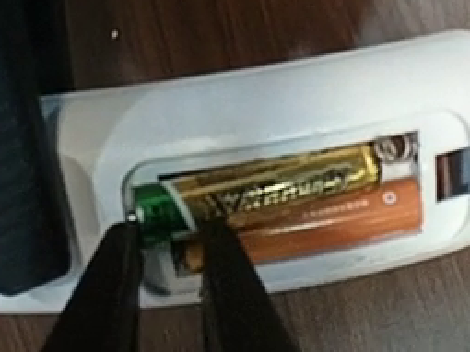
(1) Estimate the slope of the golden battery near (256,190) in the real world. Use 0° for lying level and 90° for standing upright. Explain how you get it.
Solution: Ends: right (377,159); left (135,214)
Axis, left to right (right, down, forward): (0.97, -0.21, 0.07)
Up: (-0.36, 0.19, -0.91)
Result: 27 degrees
